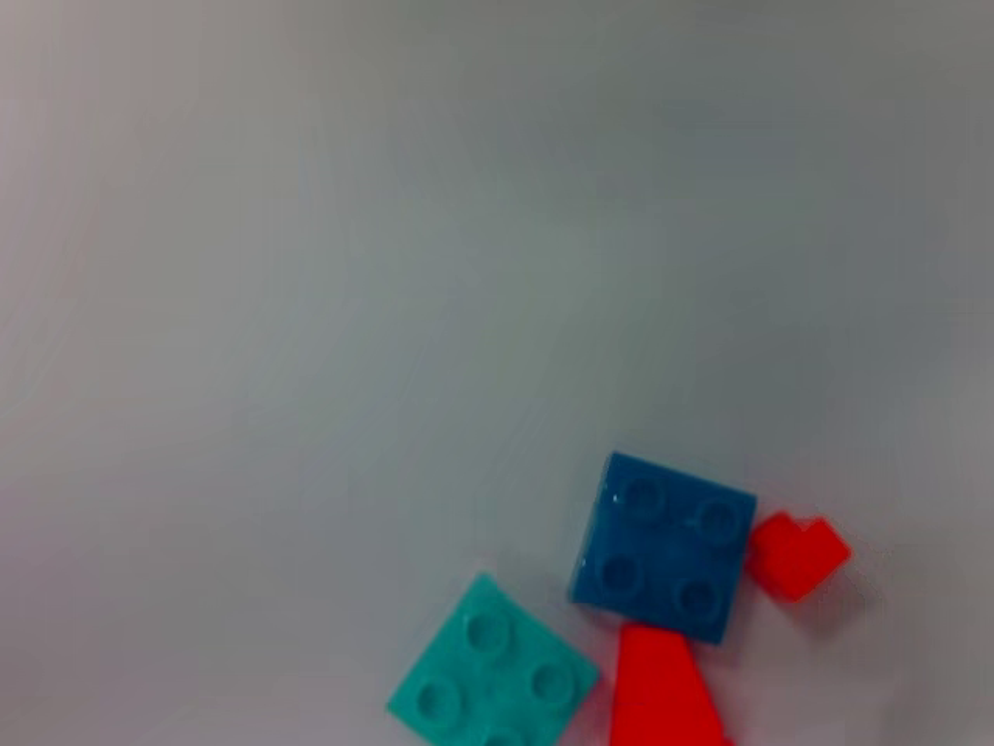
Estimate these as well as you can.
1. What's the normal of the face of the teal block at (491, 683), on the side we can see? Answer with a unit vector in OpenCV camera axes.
x=0.01, y=-0.26, z=-0.97
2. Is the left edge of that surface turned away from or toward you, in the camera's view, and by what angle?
0°
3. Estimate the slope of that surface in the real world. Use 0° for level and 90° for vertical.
3°
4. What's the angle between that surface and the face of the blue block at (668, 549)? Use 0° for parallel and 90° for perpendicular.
4°
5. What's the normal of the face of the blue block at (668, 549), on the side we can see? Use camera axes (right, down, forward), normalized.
x=0.01, y=-0.19, z=-0.98
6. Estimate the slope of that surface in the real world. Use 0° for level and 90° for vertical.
1°
